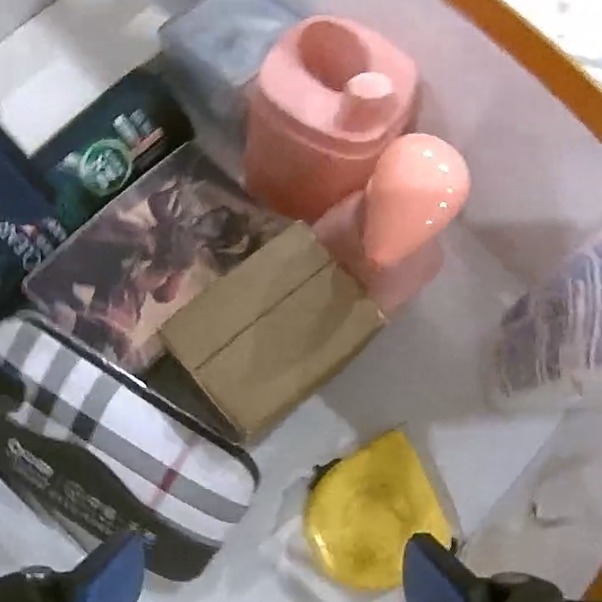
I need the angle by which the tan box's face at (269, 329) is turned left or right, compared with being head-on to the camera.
5° right
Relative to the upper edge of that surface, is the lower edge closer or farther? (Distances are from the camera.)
Closer
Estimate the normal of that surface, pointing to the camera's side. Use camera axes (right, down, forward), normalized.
(0.13, -0.25, -0.96)
